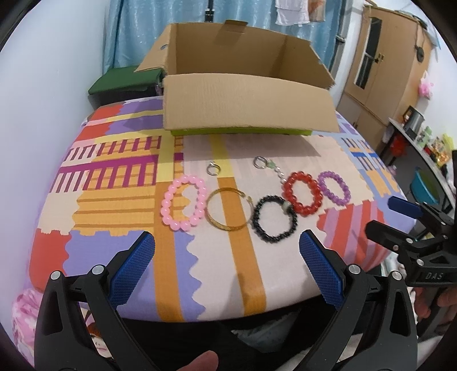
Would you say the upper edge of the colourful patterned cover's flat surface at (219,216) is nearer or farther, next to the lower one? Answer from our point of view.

Farther.

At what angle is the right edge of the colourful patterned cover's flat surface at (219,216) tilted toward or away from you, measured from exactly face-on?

4 degrees away.

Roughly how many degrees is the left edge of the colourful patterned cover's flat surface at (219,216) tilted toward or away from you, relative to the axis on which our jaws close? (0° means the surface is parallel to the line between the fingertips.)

4 degrees toward.

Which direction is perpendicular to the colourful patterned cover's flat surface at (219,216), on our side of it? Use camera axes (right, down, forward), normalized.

x=0.10, y=-0.62, z=-0.78

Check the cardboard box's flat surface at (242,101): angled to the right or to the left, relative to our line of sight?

Right.

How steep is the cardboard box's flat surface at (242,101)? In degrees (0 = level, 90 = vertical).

37 degrees.

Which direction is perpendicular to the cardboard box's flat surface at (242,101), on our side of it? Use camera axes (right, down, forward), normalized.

x=0.19, y=-0.02, z=-0.98

